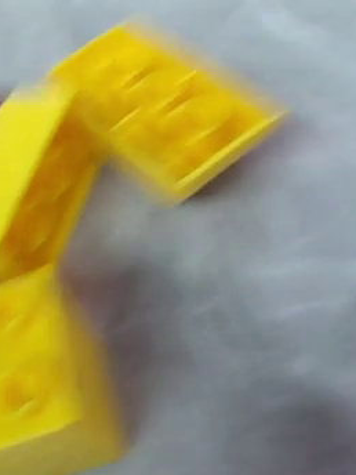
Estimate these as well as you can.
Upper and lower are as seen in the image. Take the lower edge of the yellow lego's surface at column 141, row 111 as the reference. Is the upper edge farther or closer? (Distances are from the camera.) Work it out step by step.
Normal (right, down, forward): (-0.17, -0.47, -0.86)
Result: Farther.
